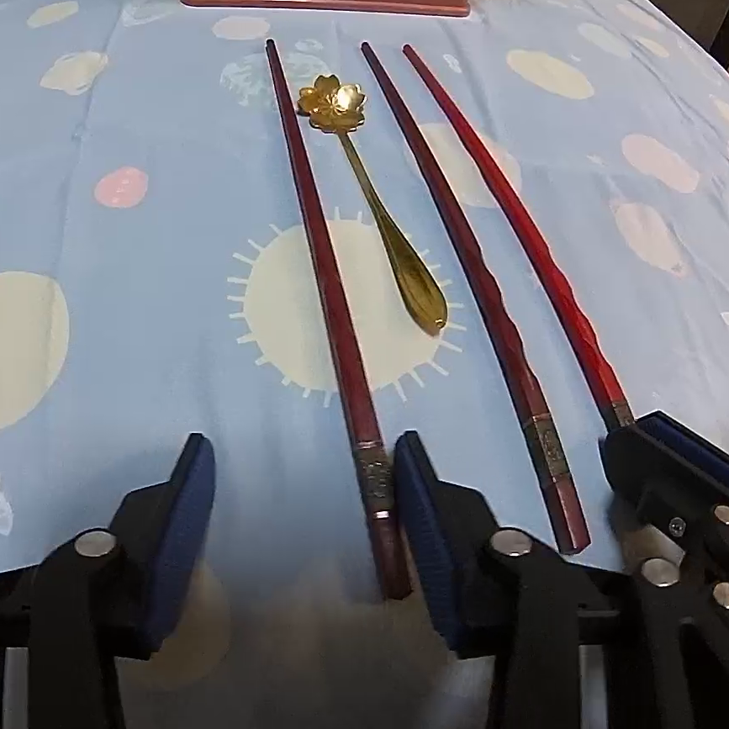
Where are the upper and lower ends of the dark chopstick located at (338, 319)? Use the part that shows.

(269, 40) and (399, 600)

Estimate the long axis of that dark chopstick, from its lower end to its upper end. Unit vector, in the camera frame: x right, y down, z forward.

[-0.22, -0.88, 0.41]

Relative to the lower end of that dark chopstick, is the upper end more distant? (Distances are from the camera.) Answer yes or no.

Yes.

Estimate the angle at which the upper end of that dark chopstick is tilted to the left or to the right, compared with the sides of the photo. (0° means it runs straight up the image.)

13 deg left.

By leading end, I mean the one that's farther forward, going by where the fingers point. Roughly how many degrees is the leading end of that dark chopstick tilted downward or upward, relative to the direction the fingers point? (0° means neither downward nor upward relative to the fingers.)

42 deg up.

